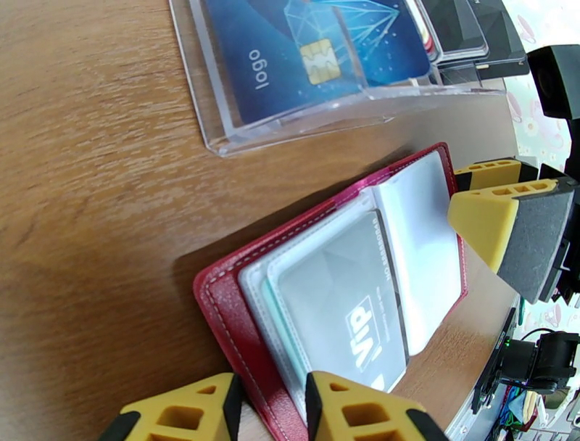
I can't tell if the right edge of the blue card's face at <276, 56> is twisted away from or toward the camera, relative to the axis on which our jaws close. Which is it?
Toward the camera
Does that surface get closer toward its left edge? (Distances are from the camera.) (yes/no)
No
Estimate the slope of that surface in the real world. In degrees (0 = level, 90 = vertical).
69 degrees
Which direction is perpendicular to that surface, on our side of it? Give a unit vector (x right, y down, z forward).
(-0.49, 0.26, -0.83)
